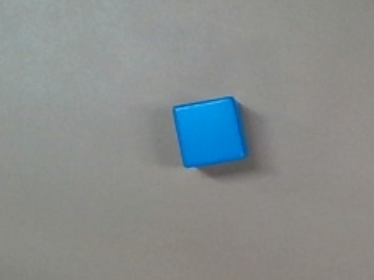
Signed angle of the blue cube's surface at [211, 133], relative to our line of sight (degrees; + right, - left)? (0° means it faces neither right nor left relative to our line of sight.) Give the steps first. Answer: Normal (right, down, forward): (-0.13, -0.02, -0.99)
Result: -5
